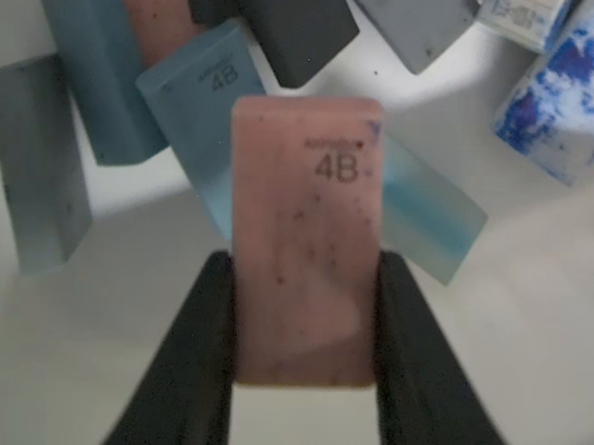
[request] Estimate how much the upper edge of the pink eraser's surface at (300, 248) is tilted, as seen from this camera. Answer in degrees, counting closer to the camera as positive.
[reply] 24
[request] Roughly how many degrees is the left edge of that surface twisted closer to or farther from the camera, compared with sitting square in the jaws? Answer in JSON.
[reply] {"direction": "farther", "degrees": 1}
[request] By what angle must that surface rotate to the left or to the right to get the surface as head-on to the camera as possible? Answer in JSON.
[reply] {"turn": "right", "degrees": 1}
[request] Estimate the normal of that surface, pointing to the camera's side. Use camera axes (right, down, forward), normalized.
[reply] [-0.02, 0.37, -0.93]
